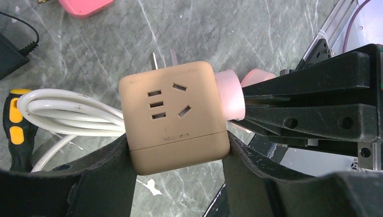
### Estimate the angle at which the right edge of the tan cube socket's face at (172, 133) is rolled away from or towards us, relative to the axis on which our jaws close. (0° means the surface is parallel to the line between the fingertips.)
2 degrees away

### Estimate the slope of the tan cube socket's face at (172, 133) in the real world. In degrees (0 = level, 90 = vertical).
32 degrees

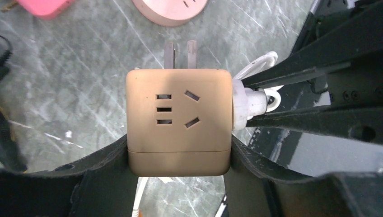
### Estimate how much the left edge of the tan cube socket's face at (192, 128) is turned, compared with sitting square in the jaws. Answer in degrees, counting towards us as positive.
3

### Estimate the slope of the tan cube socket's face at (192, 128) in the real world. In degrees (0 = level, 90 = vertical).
22 degrees

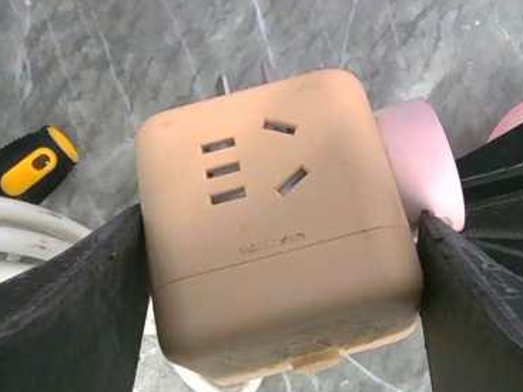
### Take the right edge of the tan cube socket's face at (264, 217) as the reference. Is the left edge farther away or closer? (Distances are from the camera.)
farther away

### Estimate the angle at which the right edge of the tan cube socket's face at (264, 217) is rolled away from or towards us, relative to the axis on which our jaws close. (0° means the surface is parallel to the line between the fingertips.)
4 degrees towards

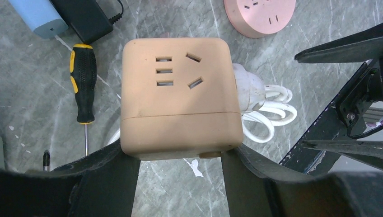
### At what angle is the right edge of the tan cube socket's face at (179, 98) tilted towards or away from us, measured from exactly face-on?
2 degrees away

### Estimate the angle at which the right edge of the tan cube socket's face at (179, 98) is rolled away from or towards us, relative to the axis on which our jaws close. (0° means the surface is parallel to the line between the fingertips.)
5 degrees away

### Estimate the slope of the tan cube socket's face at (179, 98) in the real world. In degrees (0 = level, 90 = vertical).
29 degrees

